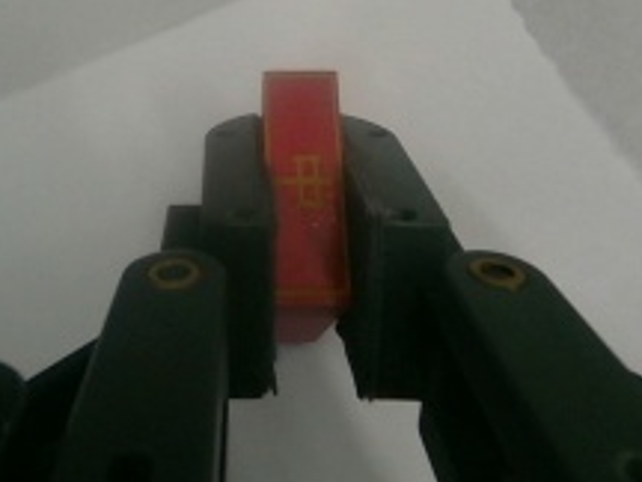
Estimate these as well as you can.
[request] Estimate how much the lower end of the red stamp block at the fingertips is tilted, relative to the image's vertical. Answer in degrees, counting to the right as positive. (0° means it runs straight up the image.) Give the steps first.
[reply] Ends: lower (313, 340); upper (302, 71)
Result: 2
